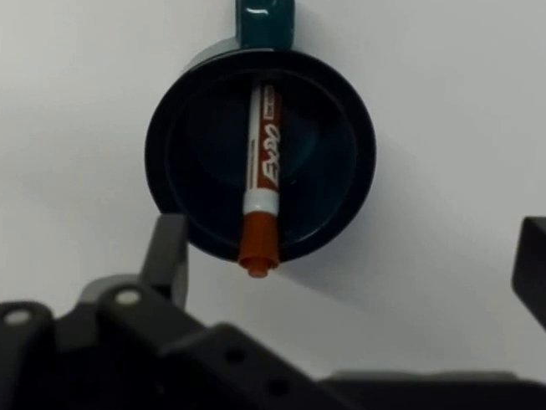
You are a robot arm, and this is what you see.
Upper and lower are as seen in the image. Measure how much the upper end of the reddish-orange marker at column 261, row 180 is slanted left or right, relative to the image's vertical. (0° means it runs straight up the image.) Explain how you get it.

Ends: upper column 266, row 83; lower column 255, row 277
Result: Right by 3°

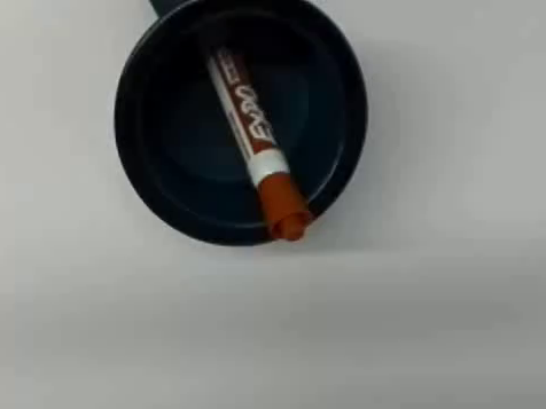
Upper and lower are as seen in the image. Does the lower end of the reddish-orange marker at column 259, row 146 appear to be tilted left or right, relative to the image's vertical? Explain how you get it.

Ends: lower column 298, row 239; upper column 217, row 46
Result: Right

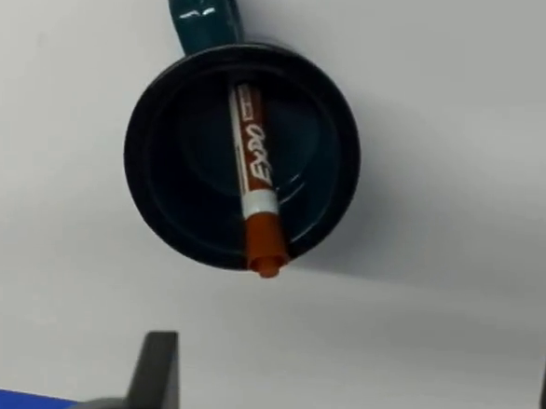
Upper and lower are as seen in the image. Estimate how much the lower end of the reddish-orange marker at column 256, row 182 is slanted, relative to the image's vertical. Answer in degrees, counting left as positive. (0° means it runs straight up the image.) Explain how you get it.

Ends: lower column 269, row 277; upper column 242, row 83
Result: -8

